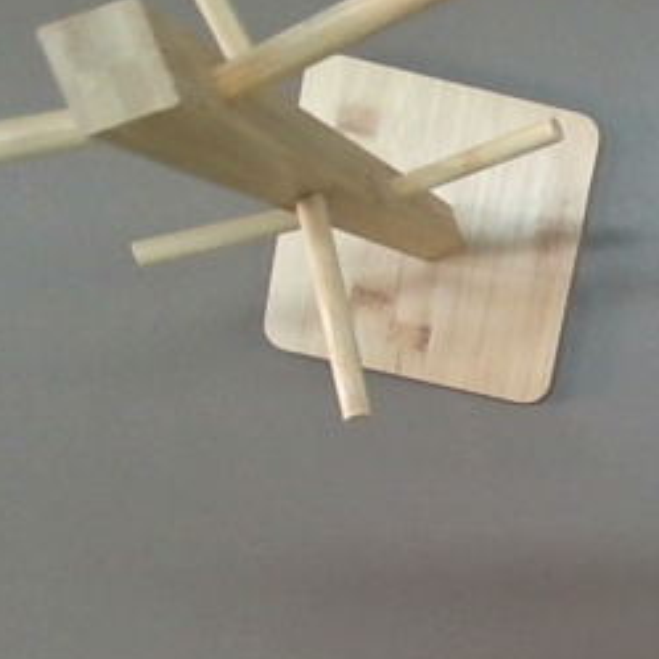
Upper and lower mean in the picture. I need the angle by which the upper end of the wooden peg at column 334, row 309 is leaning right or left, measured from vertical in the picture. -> 12 degrees left
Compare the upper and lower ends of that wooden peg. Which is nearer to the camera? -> the lower end
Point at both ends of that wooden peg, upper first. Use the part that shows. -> column 310, row 195 and column 358, row 418
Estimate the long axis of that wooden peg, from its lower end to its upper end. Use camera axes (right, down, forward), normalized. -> x=-0.15, y=-0.89, z=0.43
